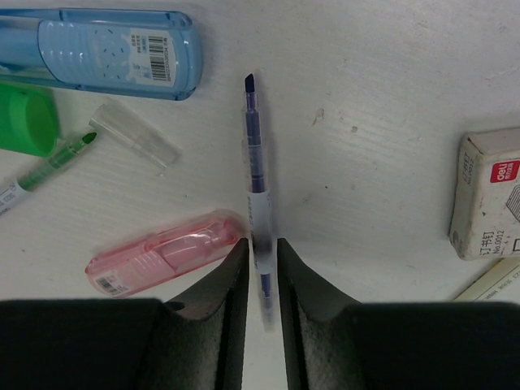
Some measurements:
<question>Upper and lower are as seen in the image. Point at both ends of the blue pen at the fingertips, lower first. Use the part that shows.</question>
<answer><269, 323> and <248, 74></answer>
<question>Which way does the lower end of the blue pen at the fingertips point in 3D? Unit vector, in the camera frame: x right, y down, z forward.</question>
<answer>x=0.07, y=0.84, z=0.53</answer>
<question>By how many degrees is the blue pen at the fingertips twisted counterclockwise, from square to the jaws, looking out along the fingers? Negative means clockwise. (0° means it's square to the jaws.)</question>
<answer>3</answer>
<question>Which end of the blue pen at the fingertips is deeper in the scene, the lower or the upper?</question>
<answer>the lower end</answer>
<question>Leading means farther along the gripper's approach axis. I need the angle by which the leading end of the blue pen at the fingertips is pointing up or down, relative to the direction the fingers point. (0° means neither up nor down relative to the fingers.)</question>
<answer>up by 73°</answer>
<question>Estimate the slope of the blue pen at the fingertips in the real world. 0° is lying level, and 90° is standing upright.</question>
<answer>1°</answer>
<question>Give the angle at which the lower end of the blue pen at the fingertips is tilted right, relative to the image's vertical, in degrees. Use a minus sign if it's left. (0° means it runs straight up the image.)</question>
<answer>5</answer>
